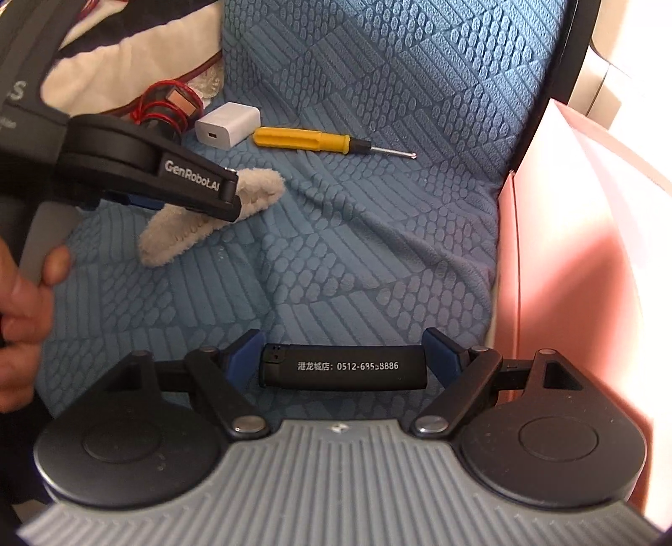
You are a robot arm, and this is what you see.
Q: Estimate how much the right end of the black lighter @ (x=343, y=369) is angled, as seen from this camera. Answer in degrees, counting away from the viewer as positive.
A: 3
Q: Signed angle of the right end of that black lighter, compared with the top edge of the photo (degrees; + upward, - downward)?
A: 0
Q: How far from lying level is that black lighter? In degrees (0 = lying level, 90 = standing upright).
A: 4°
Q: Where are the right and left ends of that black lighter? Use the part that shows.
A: (x=427, y=366) and (x=258, y=366)
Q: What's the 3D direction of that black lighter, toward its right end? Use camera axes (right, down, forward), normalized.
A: [1.00, 0.01, 0.02]
